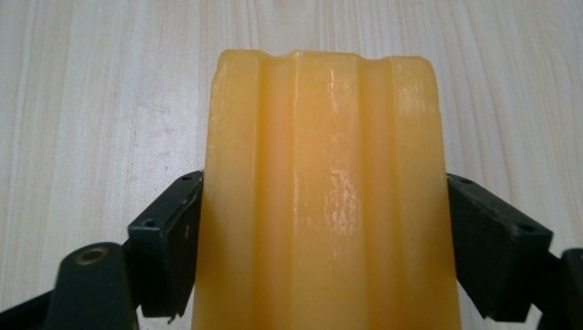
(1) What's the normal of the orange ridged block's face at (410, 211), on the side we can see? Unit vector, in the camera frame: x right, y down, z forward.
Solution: [0.02, -0.20, -0.98]
